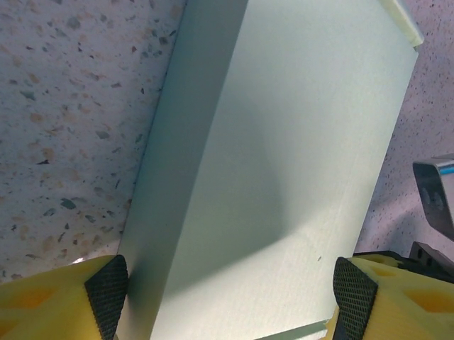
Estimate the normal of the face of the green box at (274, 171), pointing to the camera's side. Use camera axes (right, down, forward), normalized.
(0.54, 0.21, -0.81)
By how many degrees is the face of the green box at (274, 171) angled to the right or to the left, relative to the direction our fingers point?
to the right by 35 degrees
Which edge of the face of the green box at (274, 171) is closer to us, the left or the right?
the left edge
